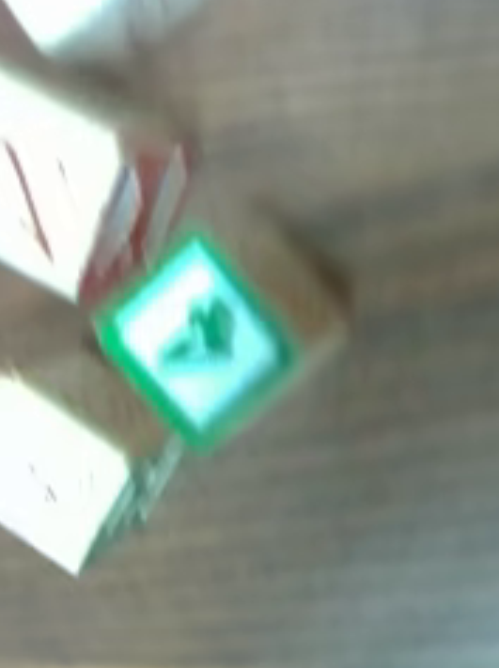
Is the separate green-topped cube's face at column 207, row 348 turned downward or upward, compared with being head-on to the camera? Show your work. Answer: Normal (right, down, forward): [-0.35, 0.20, -0.92]
Result: Down.
